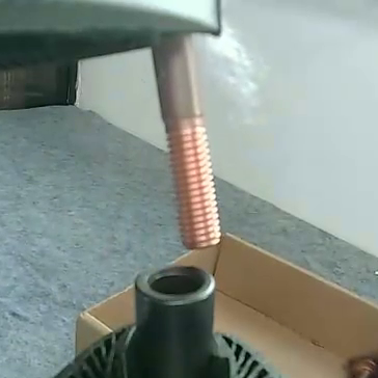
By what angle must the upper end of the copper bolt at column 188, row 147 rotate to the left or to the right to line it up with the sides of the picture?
Turn it 9 degrees right.
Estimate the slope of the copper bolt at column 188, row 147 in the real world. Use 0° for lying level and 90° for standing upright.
61 degrees.
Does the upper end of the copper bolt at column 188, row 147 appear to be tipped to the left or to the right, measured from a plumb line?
Left.
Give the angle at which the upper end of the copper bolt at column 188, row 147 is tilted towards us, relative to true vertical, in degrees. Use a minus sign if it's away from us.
-23
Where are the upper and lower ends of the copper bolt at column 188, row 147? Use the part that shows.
column 171, row 36 and column 203, row 247
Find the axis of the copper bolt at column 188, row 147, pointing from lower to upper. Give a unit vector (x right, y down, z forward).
x=-0.15, y=-0.99, z=-0.01
